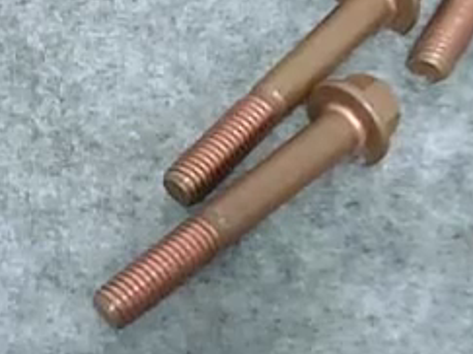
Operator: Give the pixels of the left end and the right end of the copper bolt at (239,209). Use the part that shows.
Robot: (102,316) and (391,89)
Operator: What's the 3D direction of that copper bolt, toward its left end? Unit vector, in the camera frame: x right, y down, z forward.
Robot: (-0.71, 0.57, -0.42)
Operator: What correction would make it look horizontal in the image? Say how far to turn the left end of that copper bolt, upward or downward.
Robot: turn it upward by 38 deg
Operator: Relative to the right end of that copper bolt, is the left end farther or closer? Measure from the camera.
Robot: closer
